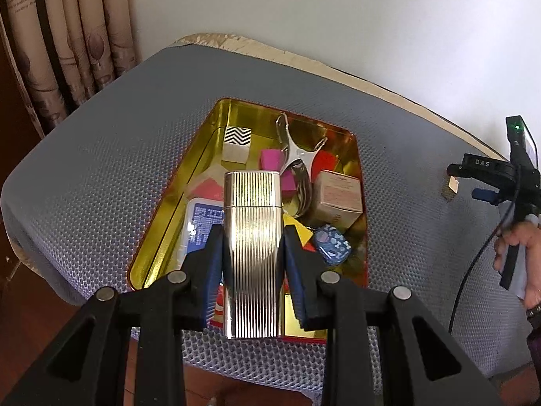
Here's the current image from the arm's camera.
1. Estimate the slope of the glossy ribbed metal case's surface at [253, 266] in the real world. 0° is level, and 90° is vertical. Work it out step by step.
Normal (right, down, forward): [0.12, -0.23, -0.97]
Up: [0.18, -0.52, -0.84]
Result: 18 degrees
